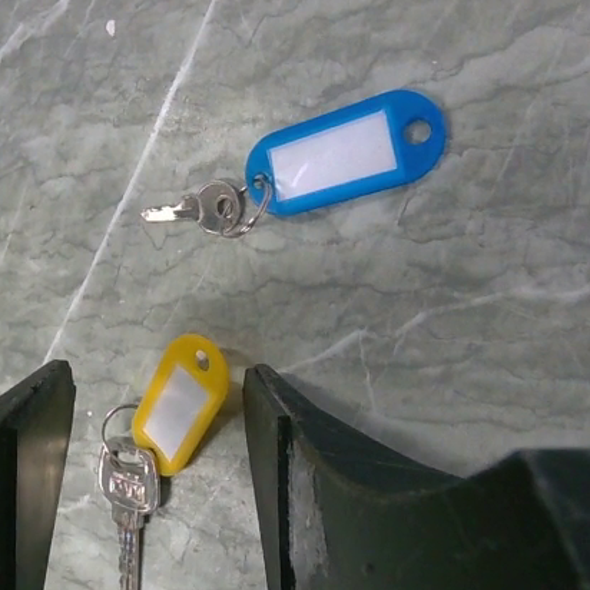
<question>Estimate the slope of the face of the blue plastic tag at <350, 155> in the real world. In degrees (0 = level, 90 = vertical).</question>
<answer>4°</answer>
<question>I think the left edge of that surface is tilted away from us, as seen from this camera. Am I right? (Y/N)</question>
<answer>Y</answer>
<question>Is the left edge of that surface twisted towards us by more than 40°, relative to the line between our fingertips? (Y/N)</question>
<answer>N</answer>
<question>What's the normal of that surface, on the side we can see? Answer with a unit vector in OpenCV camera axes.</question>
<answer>(-0.30, 0.01, -0.95)</answer>
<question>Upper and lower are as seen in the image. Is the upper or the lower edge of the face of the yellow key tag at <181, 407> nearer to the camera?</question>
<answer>Upper</answer>
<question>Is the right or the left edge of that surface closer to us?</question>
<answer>Right</answer>
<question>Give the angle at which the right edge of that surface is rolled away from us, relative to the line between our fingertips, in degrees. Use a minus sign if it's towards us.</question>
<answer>-41</answer>
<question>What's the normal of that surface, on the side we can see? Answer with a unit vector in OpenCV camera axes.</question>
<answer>(-0.49, 0.12, -0.86)</answer>
